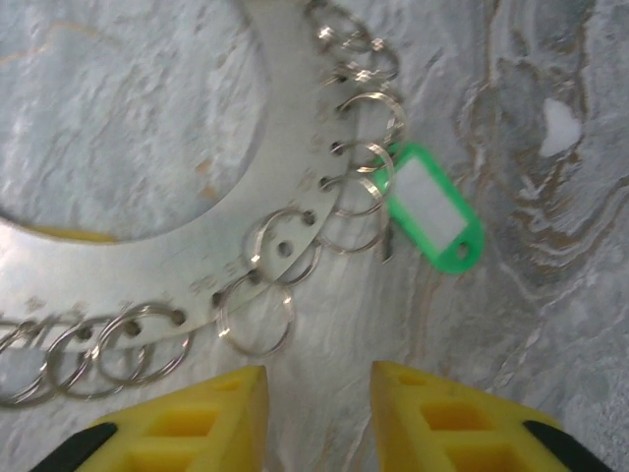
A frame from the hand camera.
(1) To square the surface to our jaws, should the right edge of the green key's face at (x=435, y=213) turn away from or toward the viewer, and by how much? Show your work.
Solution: Normal (right, down, forward): (0.22, -0.03, -0.97)
Line between the fingertips: (1.00, -0.02, -0.01)
Result: turn it 13° toward the viewer
